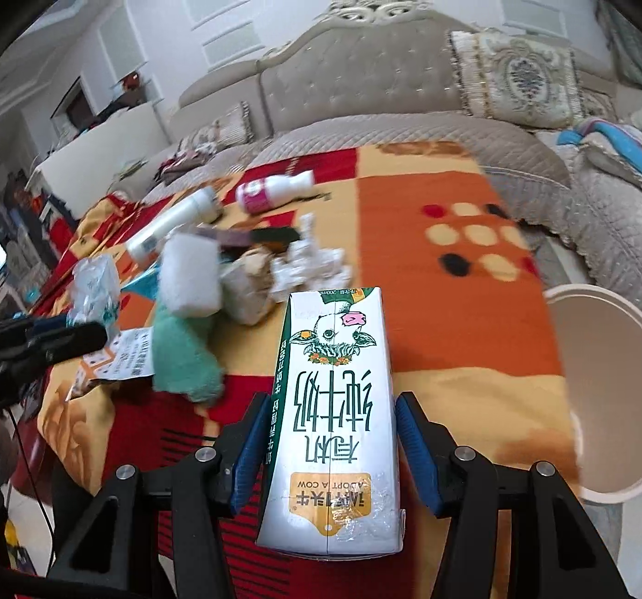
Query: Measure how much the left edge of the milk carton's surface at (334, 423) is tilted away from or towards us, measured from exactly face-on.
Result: Away by 8°.
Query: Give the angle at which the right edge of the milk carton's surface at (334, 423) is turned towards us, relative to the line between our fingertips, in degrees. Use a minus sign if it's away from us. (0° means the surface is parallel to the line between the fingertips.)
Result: 9
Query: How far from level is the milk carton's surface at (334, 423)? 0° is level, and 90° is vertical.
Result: 6°.
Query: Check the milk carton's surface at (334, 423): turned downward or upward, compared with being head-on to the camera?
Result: Up.
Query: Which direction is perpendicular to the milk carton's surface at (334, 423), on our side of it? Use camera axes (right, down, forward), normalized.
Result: [-0.17, -0.70, -0.69]
